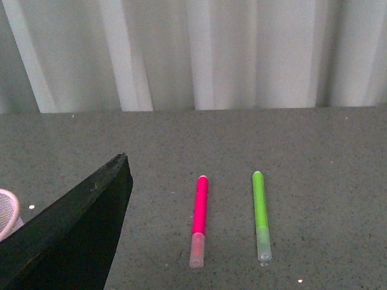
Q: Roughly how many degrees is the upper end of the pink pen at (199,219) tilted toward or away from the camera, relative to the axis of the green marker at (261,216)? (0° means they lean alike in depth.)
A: 0°
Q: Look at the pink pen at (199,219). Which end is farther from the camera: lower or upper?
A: upper
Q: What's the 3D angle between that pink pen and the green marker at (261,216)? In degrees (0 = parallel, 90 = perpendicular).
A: 1°
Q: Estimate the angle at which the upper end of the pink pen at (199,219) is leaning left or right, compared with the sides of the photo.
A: 4° right
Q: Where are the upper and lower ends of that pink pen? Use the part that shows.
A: (203,175) and (196,267)
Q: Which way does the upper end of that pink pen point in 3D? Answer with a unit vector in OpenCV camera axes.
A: x=0.07, y=-0.67, z=0.74
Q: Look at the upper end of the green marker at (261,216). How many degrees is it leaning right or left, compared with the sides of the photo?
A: 5° left
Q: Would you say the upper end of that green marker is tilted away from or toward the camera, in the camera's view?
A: away
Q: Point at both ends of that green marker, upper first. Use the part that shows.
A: (257,171) and (265,264)
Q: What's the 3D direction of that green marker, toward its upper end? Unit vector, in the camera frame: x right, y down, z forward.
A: x=0.09, y=-0.66, z=0.74
